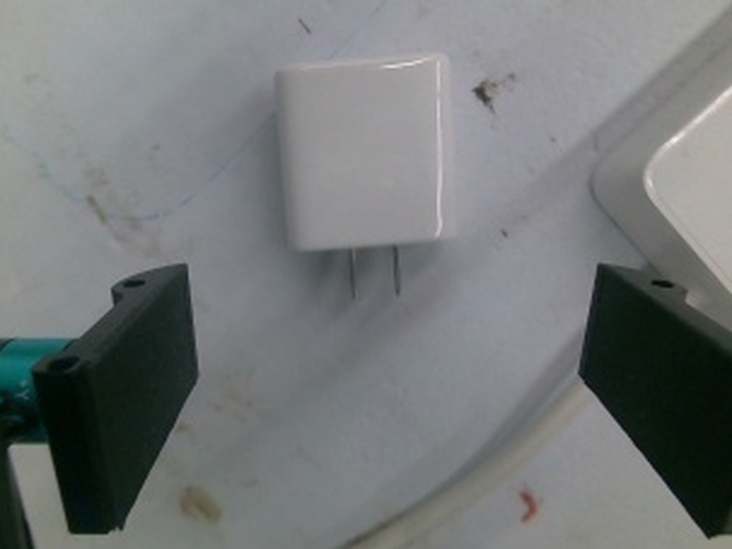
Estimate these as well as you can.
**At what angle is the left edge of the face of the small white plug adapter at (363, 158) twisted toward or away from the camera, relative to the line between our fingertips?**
1° away

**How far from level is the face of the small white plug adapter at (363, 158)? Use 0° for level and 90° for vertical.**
1°

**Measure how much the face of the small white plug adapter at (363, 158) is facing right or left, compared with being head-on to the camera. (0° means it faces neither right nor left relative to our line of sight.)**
1° right

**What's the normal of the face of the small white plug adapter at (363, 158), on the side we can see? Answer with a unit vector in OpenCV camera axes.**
(0.02, 0.12, -0.99)

